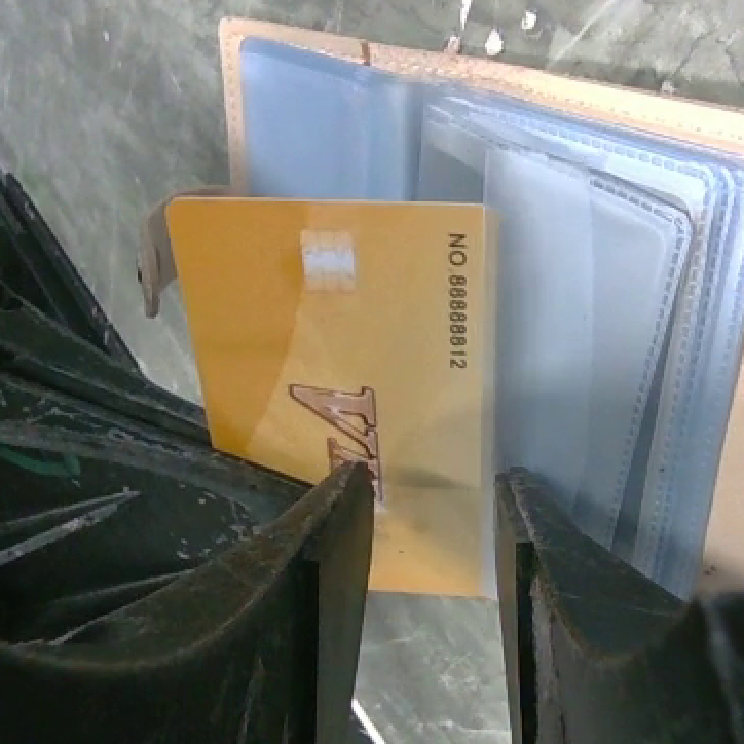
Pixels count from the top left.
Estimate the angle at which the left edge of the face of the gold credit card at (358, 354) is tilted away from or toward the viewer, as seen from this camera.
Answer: Away by 21°
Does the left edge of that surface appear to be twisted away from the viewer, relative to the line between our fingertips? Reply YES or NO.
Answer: YES
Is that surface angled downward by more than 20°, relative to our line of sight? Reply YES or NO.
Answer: YES
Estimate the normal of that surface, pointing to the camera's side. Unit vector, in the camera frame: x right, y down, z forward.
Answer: [-0.29, 0.51, -0.81]
